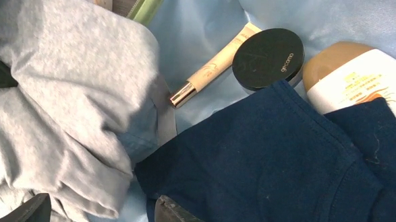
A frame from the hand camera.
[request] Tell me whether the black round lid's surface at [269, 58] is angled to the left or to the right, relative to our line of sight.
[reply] To the left
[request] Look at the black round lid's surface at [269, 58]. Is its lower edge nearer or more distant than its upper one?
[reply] Nearer
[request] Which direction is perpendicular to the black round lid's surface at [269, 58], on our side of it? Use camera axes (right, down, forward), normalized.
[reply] (-0.37, -0.35, -0.86)
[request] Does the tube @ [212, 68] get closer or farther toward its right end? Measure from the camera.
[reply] Farther
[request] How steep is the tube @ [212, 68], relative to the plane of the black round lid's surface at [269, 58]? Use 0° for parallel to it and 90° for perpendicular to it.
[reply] 16 degrees
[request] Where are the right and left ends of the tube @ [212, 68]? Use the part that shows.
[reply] [256, 25] and [174, 106]
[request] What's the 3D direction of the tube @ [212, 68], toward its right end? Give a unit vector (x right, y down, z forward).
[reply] (0.67, -0.67, 0.31)
